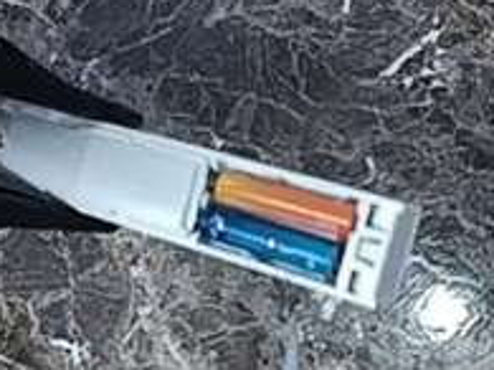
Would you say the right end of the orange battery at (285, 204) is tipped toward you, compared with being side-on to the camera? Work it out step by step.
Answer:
Ends: right (356, 225); left (213, 184)
Axis, left to right (right, down, forward): [0.87, 0.25, -0.42]
Result: yes
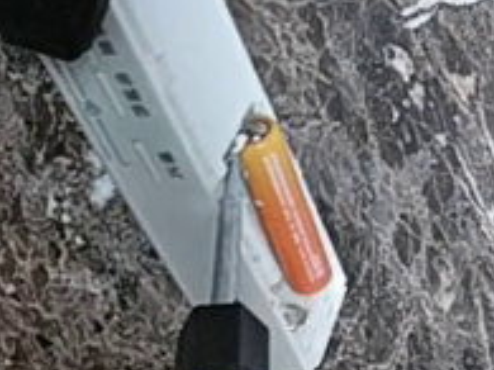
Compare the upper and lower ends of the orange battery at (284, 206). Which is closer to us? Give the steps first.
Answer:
Ends: lower (317, 294); upper (250, 119)
Axis, upper to lower (right, down, forward): [0.31, 0.77, 0.55]
Result: upper
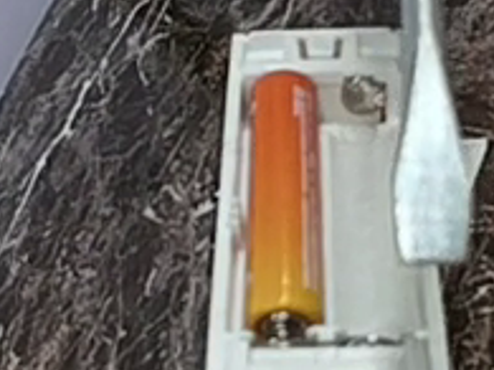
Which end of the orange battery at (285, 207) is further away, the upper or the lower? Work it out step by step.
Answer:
Ends: upper (288, 72); lower (281, 343)
Axis, lower to upper (right, down, forward): [0.05, -0.75, 0.66]
Result: upper
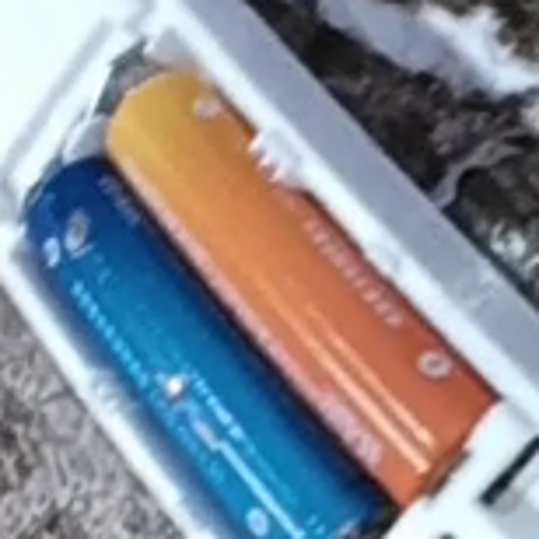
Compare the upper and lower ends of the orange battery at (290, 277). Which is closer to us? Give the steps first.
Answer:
Ends: lower (452, 462); upper (137, 85)
Axis, upper to lower (right, down, forward): [0.57, 0.66, -0.48]
Result: lower
